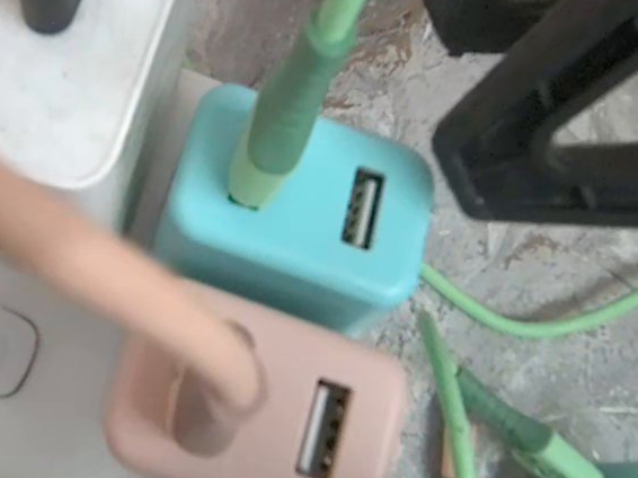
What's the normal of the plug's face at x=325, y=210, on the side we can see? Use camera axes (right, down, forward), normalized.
[0.29, -0.24, -0.93]
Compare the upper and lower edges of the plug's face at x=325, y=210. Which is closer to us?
Lower.
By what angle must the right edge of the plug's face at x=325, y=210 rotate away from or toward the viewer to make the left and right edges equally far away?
Turn it 18° toward the viewer.
